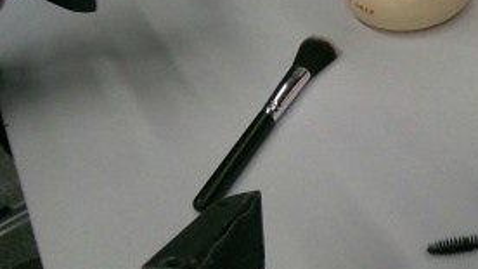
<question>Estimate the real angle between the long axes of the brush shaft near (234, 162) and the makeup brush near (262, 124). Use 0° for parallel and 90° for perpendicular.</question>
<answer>3 degrees.</answer>
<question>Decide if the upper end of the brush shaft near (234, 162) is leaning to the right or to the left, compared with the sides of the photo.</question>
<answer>To the right.</answer>
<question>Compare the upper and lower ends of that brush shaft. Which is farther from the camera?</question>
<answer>The upper end.</answer>
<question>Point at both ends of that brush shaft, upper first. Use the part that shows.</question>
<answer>(269, 116) and (199, 210)</answer>
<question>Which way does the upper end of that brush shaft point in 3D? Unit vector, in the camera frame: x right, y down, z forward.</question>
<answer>x=0.57, y=-0.76, z=0.31</answer>
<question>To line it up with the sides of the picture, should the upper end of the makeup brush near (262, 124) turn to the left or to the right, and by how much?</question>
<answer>Turn it 36 degrees to the left.</answer>
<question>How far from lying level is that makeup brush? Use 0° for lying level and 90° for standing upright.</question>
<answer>0 degrees.</answer>
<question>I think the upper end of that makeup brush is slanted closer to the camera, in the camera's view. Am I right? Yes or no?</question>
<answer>No.</answer>
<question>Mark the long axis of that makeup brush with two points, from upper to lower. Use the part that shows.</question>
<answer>(325, 39) and (199, 211)</answer>
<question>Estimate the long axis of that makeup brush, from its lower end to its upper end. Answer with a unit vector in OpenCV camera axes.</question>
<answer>x=0.55, y=-0.75, z=0.36</answer>
